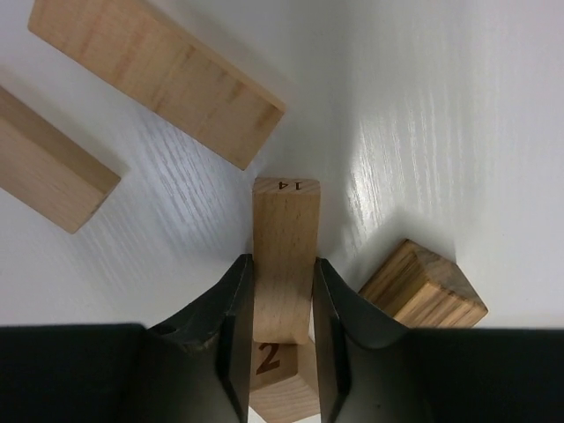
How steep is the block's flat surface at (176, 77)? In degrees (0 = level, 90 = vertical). 3°
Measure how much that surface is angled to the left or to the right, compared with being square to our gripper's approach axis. 0°
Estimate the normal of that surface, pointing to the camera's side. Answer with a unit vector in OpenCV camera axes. x=-0.01, y=0.42, z=-0.91
